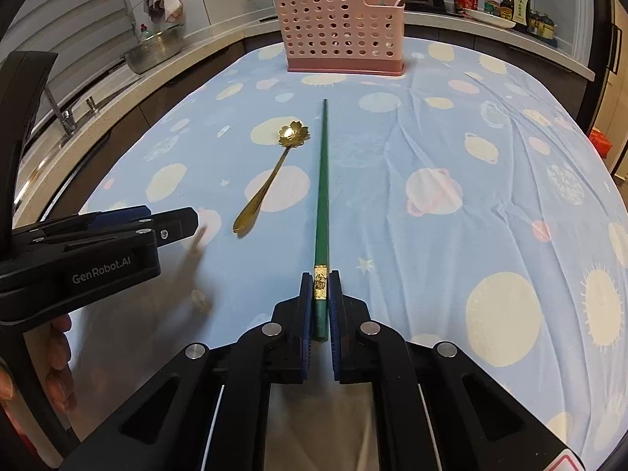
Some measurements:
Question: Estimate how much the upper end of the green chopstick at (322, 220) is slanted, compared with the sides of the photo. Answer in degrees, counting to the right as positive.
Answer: 1

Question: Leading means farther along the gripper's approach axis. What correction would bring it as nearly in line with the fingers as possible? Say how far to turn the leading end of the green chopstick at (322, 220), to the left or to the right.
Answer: turn it left by 1°

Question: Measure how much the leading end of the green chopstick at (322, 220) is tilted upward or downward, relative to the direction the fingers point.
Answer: up by 36°

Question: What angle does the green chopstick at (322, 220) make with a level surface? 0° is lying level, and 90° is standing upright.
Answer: 2°

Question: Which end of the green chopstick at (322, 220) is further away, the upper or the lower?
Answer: upper

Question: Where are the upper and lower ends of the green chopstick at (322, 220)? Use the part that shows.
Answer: (325, 99) and (319, 341)

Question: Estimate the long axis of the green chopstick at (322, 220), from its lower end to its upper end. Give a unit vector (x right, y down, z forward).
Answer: (0.04, -0.81, 0.58)

